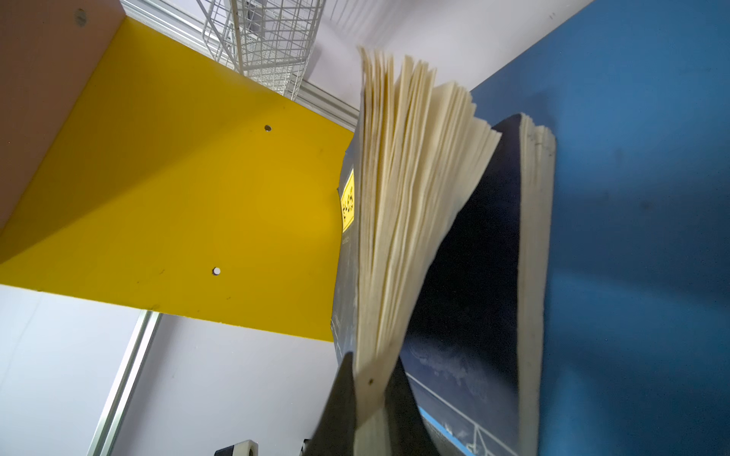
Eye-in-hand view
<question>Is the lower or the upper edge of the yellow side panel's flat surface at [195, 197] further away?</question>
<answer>the upper edge</answer>
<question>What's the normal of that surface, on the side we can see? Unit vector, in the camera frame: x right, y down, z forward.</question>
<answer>x=0.40, y=-0.10, z=-0.91</answer>
